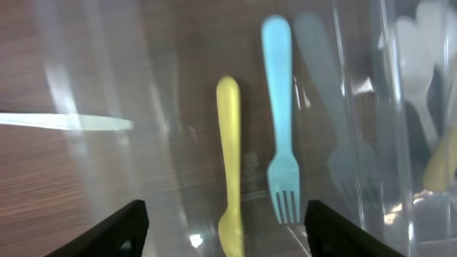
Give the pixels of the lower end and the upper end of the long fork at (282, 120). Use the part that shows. (287, 223) and (276, 14)
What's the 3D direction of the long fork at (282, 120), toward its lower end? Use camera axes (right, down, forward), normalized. x=0.08, y=0.99, z=0.14
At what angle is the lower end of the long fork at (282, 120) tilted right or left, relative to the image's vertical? Right by 3 degrees.
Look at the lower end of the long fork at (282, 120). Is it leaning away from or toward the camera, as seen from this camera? Away.
